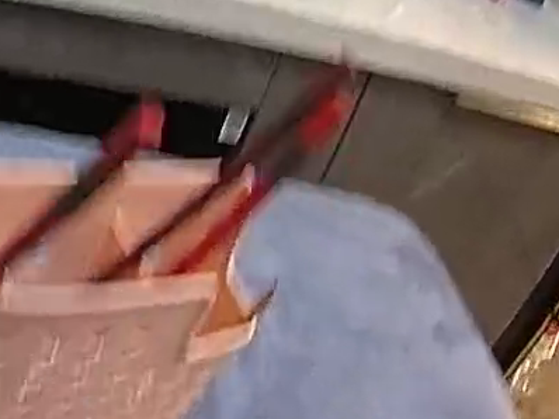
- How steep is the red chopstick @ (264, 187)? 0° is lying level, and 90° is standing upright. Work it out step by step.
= Ends: upper (349, 88); lower (174, 280)
Axis, lower to upper (right, down, forward): (0.71, -0.70, -0.08)
Up: (0.44, -0.74, -0.50)
Result: 61 degrees
